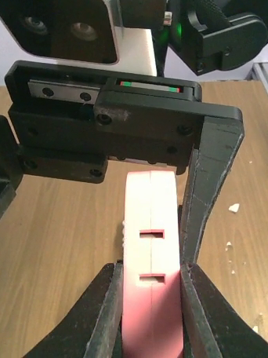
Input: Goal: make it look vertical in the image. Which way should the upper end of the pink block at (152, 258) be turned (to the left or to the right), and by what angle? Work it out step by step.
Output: Ends: upper (150, 171); lower (154, 357)
Result: Turn it 1 deg to the right.
